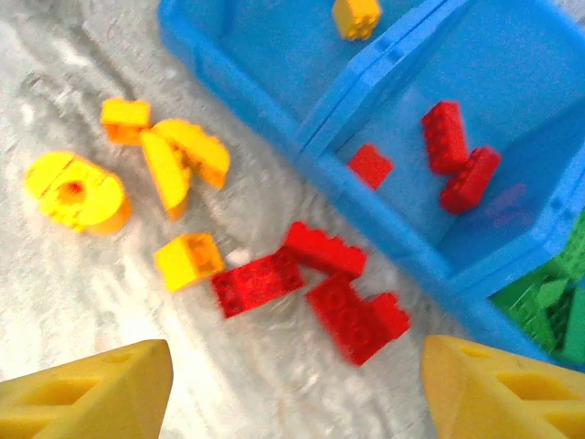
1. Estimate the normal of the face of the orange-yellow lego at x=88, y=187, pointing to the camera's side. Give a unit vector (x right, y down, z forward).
x=0.23, y=-0.28, z=-0.93
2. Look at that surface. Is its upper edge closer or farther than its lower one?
Farther
